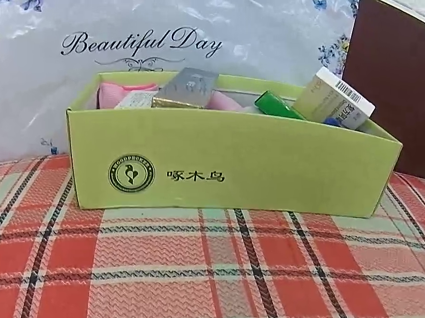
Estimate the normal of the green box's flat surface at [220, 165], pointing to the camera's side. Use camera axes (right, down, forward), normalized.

[0.13, 0.45, -0.88]

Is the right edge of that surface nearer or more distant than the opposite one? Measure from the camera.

More distant

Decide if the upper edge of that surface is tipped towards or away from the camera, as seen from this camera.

Towards

